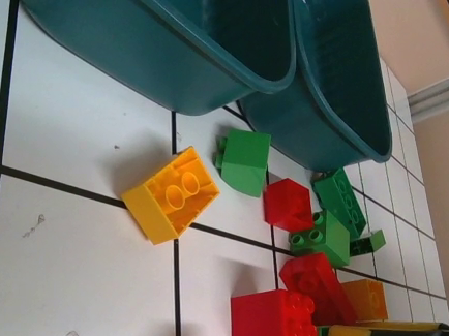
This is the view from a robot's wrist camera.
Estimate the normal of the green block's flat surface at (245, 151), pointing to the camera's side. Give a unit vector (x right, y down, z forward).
x=0.01, y=-0.64, z=-0.77
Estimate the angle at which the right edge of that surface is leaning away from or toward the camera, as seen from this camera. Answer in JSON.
{"direction": "away", "degrees": 4}
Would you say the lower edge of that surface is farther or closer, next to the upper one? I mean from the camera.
closer
